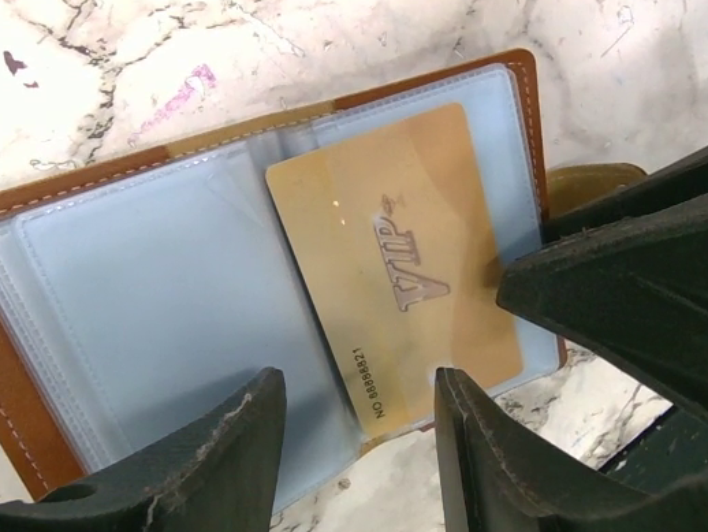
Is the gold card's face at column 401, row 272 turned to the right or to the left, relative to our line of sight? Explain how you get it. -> Normal (right, down, forward): (0.24, 0.26, -0.93)
Result: to the right
